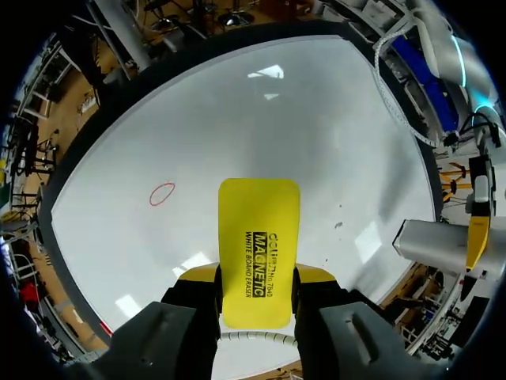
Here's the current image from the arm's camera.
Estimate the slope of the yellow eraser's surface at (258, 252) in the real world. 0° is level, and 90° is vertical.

5°.

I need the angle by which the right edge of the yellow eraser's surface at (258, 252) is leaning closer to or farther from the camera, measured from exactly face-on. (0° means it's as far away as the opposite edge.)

Farther by 2°.

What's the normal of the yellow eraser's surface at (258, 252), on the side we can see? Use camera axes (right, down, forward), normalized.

[0.00, -0.06, -1.00]

